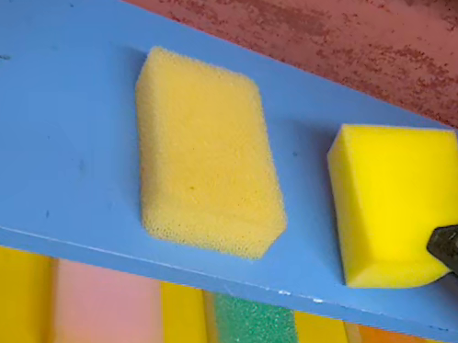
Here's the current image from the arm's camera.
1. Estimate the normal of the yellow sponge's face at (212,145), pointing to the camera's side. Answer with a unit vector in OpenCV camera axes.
x=0.43, y=-0.66, z=-0.61
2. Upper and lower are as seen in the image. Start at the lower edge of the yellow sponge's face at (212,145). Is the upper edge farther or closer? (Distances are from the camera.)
farther
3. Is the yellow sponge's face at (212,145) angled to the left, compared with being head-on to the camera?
nope
